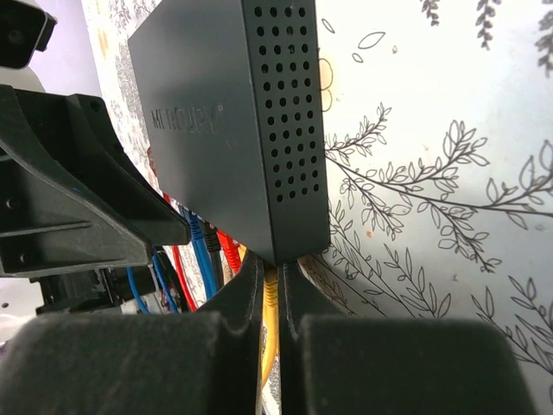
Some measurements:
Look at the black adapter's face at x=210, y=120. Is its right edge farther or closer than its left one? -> closer
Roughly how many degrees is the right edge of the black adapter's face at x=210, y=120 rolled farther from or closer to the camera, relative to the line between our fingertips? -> closer to the camera by 56°
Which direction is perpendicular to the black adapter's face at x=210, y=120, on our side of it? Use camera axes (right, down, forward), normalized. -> (-0.83, 0.27, -0.48)
